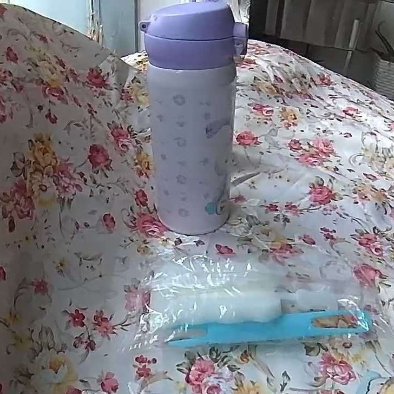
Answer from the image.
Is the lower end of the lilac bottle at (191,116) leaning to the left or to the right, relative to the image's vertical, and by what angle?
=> 2° to the right
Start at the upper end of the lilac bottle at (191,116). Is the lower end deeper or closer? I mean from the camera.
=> Deeper
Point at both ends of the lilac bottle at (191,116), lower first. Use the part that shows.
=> (195,235) and (188,0)
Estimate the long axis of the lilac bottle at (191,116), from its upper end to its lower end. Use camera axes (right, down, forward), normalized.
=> [0.03, 0.81, 0.59]
